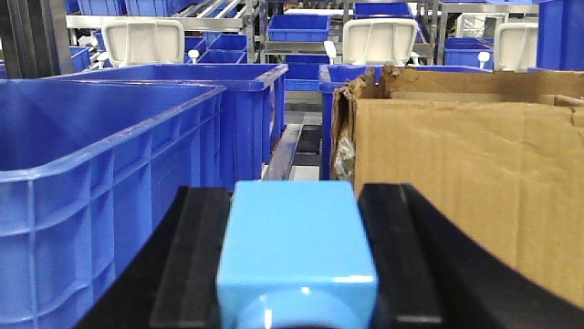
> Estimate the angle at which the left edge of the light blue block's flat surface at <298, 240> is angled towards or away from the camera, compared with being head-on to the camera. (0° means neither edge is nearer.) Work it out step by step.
Normal (right, down, forward): (0.04, -0.88, -0.47)
Result: Towards by 4 degrees.
